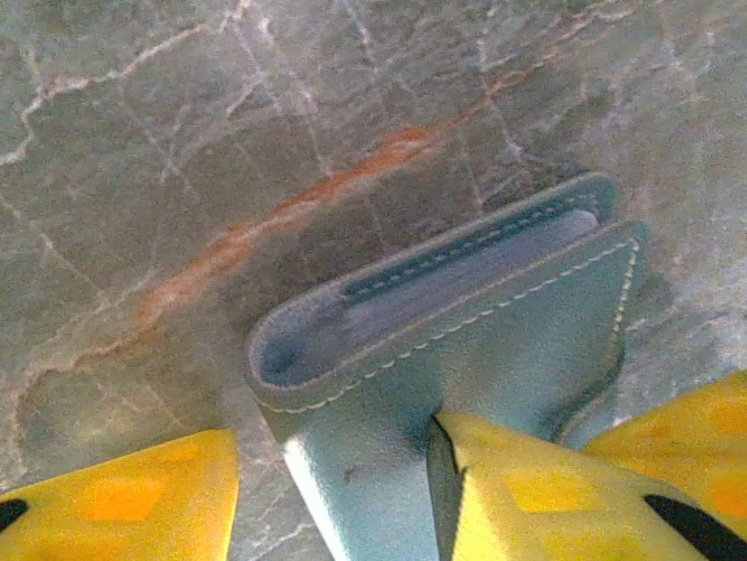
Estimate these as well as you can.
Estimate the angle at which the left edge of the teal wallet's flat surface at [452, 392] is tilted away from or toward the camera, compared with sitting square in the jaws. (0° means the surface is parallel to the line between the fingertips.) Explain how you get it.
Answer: Normal (right, down, forward): x=0.44, y=0.53, z=-0.72
Line between the fingertips: x=1.00, y=-0.02, z=0.07
Result: Toward by 22°.
